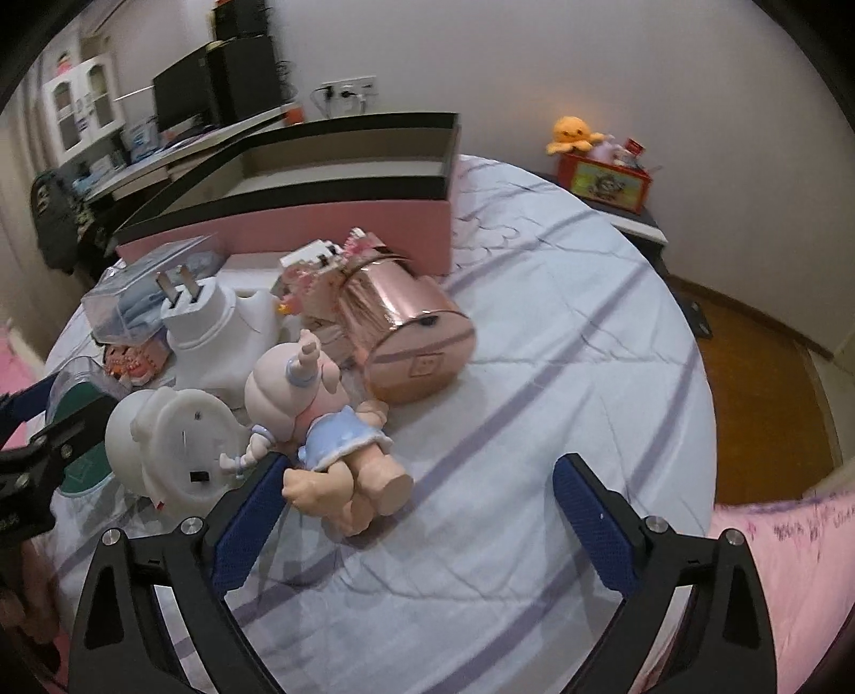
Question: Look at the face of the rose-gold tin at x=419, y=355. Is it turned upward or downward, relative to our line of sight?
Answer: down

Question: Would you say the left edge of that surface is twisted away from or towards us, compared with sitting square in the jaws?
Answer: towards

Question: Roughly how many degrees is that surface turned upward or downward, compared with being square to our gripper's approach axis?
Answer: 24 degrees down

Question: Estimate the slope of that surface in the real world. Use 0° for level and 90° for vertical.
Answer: 80 degrees

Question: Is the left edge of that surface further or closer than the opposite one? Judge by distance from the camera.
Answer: closer

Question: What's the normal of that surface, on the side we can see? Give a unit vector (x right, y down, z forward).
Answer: x=0.42, y=0.53, z=-0.73

